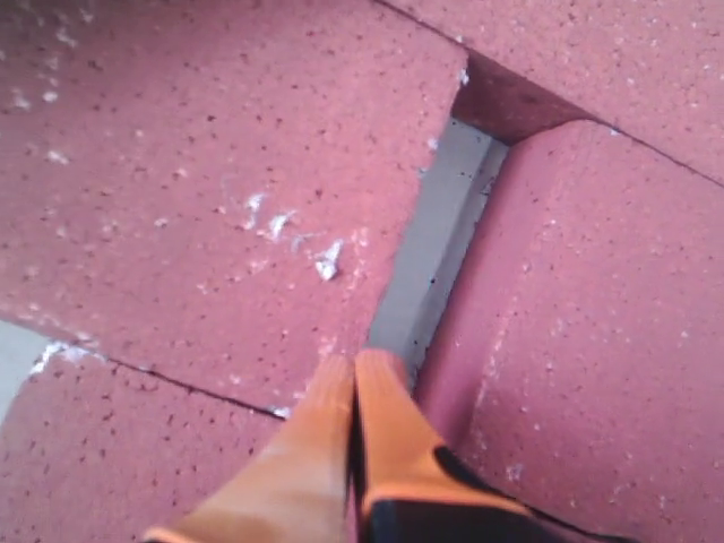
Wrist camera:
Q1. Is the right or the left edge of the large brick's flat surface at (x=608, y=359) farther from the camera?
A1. the right edge

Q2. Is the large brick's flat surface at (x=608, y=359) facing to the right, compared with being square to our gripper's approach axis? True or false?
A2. true

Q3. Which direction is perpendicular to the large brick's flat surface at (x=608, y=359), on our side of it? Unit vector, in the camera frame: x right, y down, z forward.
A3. x=0.21, y=0.02, z=-0.98

